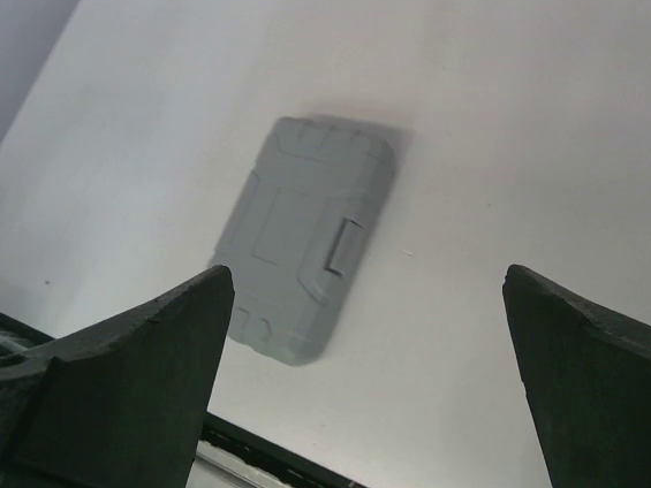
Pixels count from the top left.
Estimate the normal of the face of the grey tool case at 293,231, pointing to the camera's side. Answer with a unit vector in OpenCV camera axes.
(-0.43, -0.29, -0.85)
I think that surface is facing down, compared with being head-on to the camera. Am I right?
No.
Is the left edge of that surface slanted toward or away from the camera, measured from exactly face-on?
Away from the camera.
